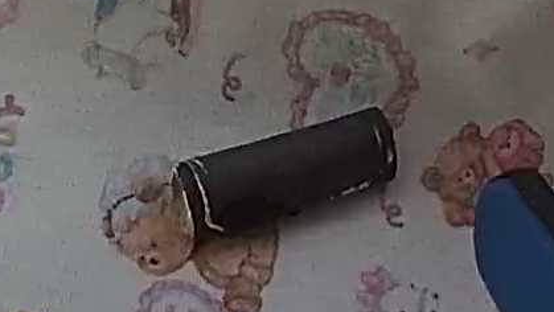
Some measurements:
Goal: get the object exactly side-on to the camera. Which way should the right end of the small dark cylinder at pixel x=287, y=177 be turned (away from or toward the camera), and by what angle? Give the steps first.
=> Ends: right x=395, y=137; left x=178, y=212
Axis, left to right (right, down, forward): [0.88, -0.29, 0.37]
Result: turn it 22° toward the camera
